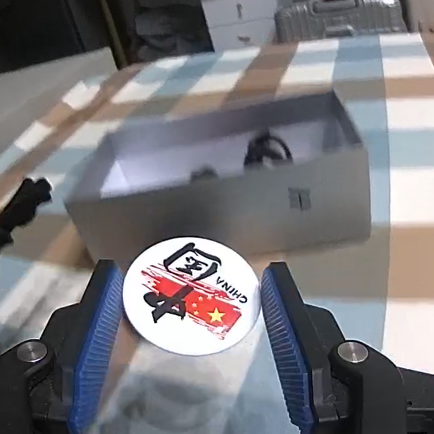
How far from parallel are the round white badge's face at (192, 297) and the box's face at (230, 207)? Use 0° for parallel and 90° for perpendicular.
73 deg.
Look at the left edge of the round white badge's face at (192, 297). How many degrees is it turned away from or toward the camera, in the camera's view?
Toward by 3 deg.
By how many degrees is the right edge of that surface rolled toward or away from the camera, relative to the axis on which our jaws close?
Away by 3 deg.
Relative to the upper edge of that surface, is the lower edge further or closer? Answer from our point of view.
Closer.
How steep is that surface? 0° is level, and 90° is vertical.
25 deg.
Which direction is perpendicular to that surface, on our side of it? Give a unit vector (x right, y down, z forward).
[0.09, -0.59, -0.81]
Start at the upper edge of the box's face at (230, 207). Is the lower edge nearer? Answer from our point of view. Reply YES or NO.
NO
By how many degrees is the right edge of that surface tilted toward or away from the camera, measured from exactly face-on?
Toward by 3 deg.
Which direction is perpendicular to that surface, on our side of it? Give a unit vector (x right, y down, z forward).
[-0.07, 0.59, -0.80]
